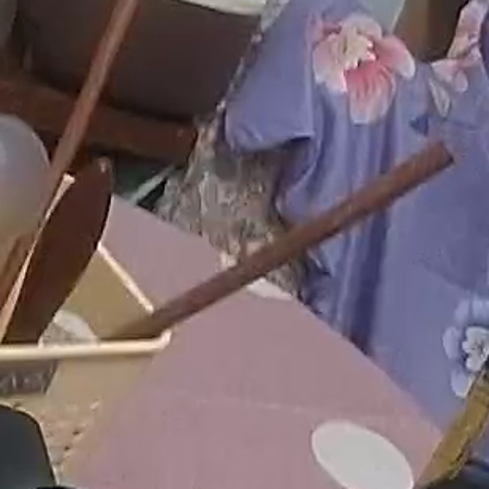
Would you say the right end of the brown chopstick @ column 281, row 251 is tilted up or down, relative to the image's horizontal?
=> up
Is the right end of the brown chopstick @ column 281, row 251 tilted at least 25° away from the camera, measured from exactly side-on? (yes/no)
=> no
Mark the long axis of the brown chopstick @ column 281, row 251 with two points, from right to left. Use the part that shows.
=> column 448, row 148 and column 108, row 346
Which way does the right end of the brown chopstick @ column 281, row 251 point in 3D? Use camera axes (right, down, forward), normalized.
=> (0.85, -0.47, -0.25)
